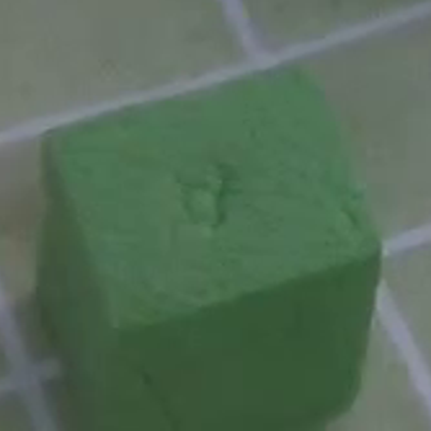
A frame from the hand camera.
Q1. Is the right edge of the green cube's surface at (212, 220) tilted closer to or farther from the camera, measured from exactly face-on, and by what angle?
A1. 4° farther

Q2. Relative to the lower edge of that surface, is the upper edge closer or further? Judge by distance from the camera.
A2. further

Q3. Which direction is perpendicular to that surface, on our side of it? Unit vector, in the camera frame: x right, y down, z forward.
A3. (0.05, -0.59, -0.80)

